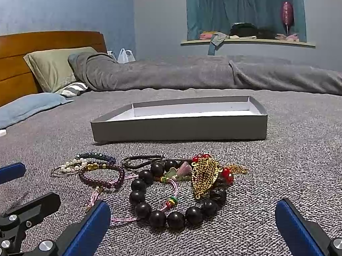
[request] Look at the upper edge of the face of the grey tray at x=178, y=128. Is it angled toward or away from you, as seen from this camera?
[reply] Toward
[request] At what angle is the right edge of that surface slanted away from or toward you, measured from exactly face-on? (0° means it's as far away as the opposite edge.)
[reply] 12° toward
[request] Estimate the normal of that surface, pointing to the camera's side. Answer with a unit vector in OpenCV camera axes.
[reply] x=-0.23, y=0.30, z=-0.93
